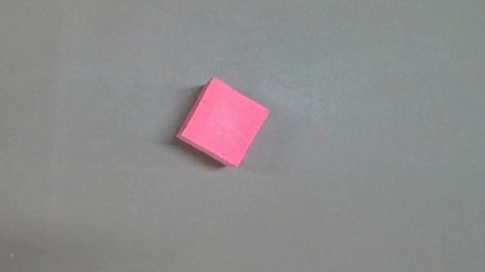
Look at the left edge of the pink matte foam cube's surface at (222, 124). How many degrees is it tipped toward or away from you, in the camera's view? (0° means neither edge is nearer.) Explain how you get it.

Normal (right, down, forward): (0.17, -0.01, -0.99)
Result: 8° toward

